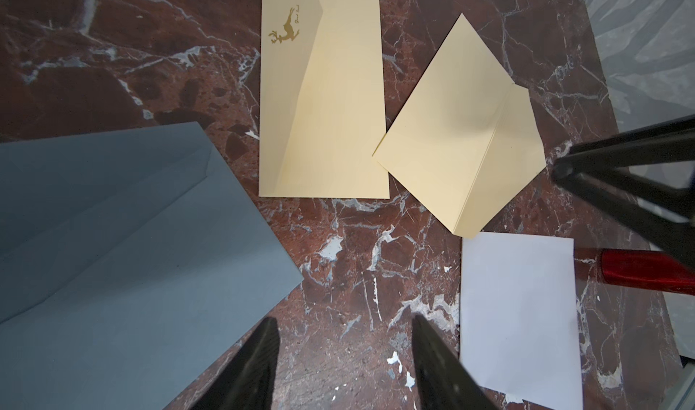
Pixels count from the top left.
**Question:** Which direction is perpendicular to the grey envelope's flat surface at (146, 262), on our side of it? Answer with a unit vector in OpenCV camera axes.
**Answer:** x=0.40, y=-0.09, z=-0.91

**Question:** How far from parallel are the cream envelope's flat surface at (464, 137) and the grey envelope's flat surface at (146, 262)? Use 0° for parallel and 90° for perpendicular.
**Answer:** 1 deg

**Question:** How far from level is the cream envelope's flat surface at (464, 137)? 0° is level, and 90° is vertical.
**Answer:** 0 deg

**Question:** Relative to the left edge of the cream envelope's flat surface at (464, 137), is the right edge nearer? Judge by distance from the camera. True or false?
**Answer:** False

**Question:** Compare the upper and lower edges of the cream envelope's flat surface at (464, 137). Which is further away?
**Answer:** Upper

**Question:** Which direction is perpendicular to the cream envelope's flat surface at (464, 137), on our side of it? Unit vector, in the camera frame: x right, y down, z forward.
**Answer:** x=0.40, y=-0.10, z=-0.91

